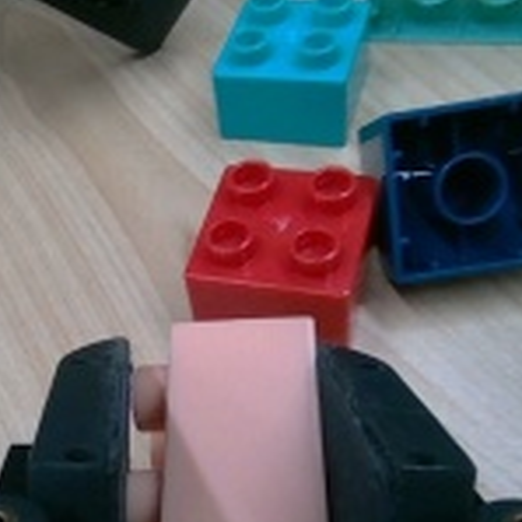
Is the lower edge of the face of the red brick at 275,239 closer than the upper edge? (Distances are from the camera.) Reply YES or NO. YES
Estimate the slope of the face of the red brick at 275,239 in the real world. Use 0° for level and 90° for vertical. 2°
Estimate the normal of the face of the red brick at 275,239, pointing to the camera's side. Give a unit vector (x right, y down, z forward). x=-0.07, y=-0.65, z=-0.76
